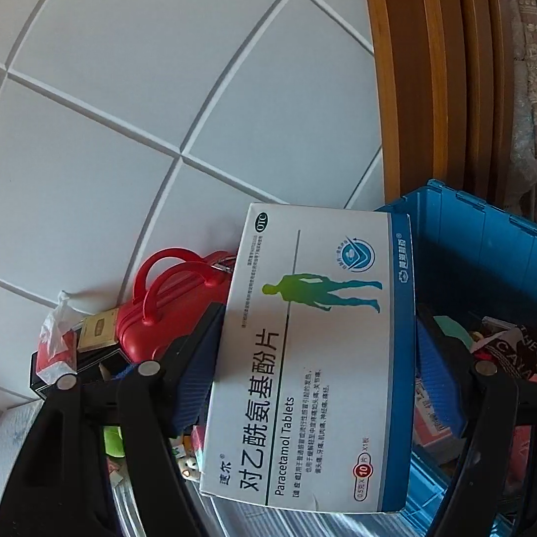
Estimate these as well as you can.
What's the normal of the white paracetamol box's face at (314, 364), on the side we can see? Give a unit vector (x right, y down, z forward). [-0.11, -0.41, -0.90]
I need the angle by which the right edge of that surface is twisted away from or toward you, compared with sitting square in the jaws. 0°.
